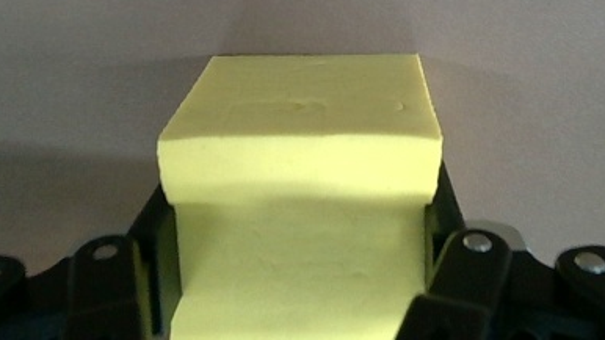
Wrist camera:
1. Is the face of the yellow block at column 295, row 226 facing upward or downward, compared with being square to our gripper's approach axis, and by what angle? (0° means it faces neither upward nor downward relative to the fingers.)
downward by 2 degrees
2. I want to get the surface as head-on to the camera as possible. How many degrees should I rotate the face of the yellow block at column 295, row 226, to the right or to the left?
turn it to the right by 4 degrees
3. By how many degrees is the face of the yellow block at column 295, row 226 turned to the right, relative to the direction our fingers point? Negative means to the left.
1
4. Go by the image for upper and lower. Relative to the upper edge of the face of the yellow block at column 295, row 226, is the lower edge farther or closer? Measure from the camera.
farther
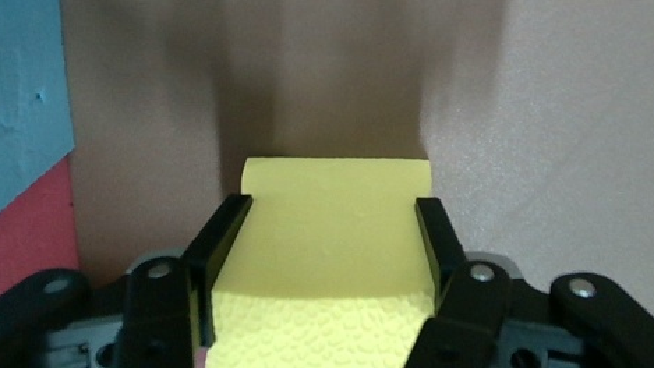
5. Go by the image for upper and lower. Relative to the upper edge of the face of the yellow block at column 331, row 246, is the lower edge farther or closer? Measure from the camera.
closer
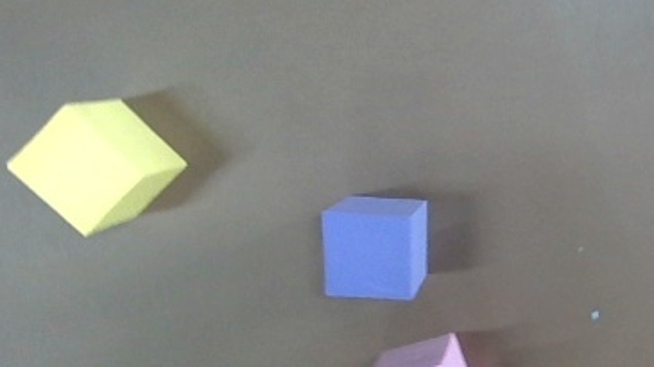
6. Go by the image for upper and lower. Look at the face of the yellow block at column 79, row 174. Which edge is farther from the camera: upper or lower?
the lower edge
